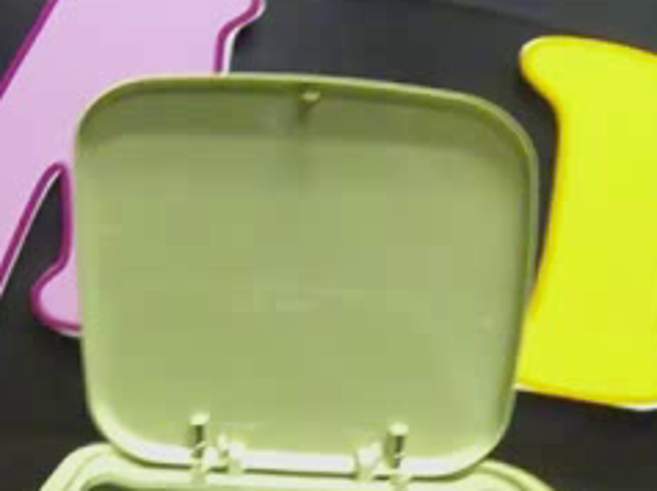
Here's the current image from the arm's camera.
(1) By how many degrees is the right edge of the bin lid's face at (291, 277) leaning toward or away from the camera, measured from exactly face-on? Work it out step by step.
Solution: Normal (right, down, forward): [0.12, 0.10, -0.99]
Result: 4 degrees away
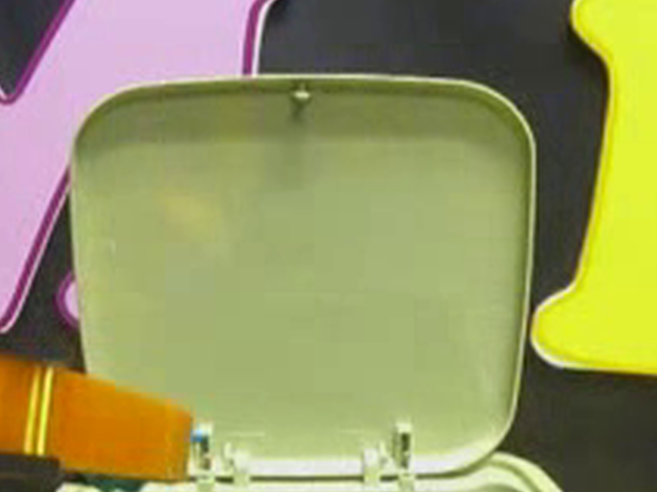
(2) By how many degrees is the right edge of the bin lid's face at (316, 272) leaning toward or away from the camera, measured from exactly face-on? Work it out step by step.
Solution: Normal (right, down, forward): [0.02, 0.16, -0.99]
Result: 1 degree away
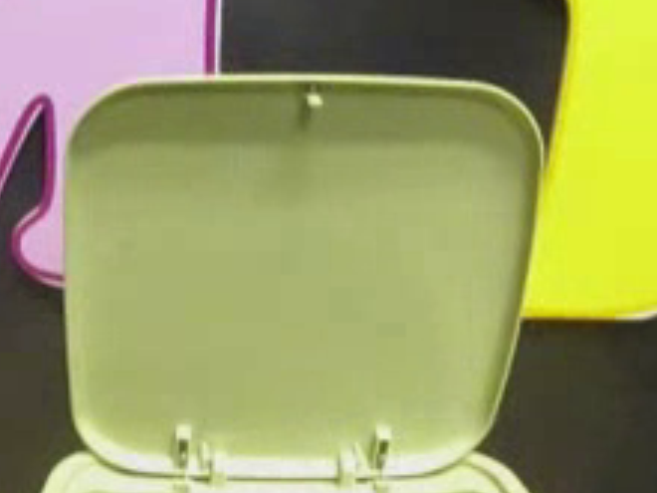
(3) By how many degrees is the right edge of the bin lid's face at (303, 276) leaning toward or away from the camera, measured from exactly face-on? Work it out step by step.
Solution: Normal (right, down, forward): [0.13, 0.36, -0.92]
Result: 6 degrees away
